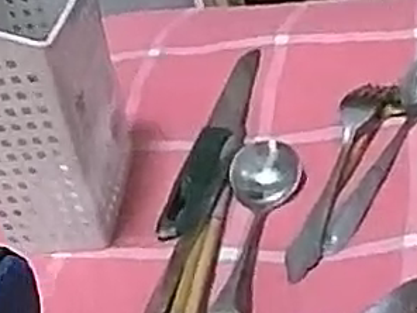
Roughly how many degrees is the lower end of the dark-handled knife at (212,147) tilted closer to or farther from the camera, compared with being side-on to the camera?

46° closer to the camera

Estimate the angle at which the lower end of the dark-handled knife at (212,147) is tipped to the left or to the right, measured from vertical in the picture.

24° to the left

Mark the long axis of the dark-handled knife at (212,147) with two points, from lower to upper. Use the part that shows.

(169,244) and (257,49)

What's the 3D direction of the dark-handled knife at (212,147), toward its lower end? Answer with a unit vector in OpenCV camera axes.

x=-0.30, y=0.65, z=-0.70

